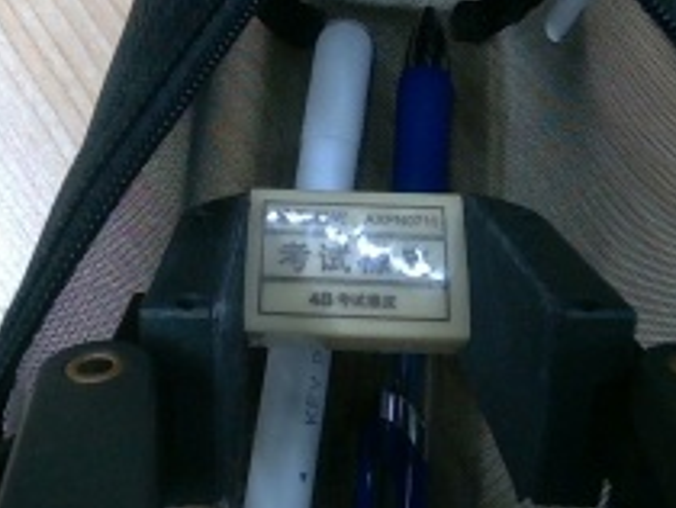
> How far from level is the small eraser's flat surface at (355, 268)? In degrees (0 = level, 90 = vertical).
6 deg
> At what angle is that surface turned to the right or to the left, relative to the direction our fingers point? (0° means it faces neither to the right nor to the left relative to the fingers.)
1 deg to the left
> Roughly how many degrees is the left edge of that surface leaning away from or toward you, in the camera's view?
5 deg toward me
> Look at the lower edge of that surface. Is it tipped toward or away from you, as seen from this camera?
toward me
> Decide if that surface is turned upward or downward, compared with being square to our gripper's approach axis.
upward
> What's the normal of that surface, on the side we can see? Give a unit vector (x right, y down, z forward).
(0.07, -0.27, -0.96)
